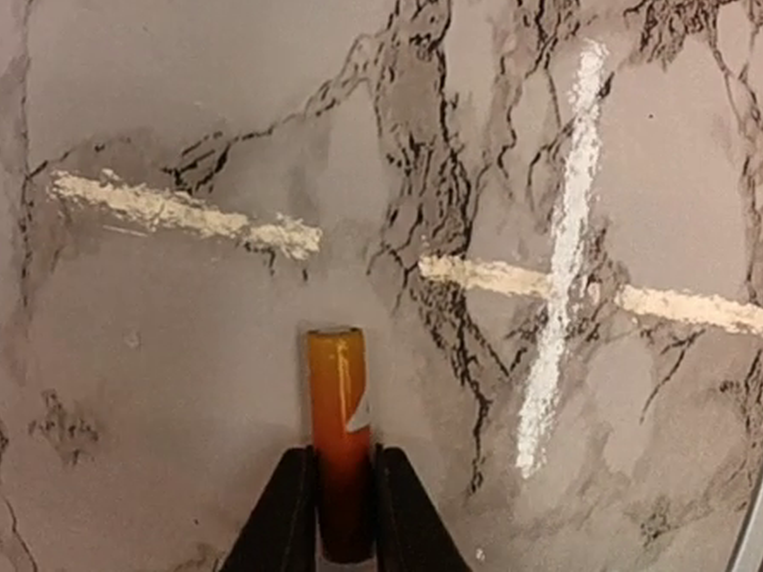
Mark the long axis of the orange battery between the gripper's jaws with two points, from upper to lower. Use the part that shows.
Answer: 333,329 and 353,562
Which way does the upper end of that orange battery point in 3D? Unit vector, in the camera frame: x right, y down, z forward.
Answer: [-0.08, -0.99, -0.06]
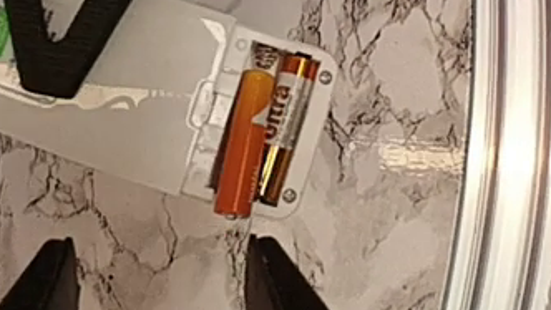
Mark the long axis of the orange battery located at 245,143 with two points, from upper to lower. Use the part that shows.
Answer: 259,70 and 230,216
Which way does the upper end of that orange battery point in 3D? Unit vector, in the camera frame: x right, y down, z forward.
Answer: [0.17, -0.97, 0.18]
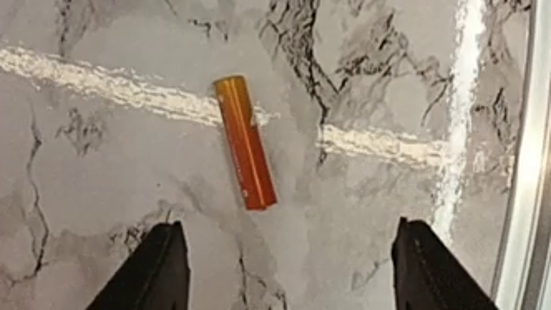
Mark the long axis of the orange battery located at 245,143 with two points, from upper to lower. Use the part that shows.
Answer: 227,77 and 264,209
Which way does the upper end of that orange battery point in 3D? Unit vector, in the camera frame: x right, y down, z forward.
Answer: [-0.27, -0.96, -0.02]
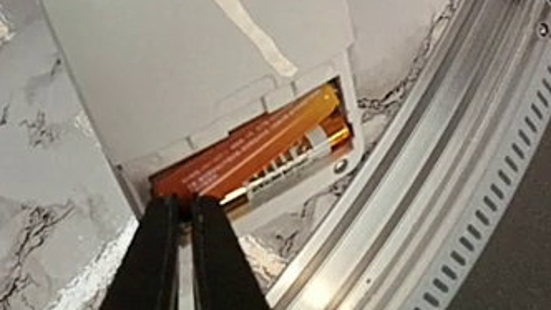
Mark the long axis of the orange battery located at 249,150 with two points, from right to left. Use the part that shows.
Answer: 338,94 and 158,201
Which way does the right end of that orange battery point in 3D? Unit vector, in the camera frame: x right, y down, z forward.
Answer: [0.81, -0.51, 0.28]
